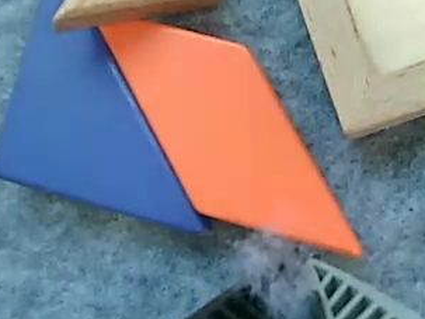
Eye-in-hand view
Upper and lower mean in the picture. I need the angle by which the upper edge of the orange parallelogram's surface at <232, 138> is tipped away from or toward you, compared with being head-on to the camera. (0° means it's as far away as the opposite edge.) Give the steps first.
Normal (right, down, forward): [-0.28, -0.08, -0.96]
Result: away from me by 7 deg
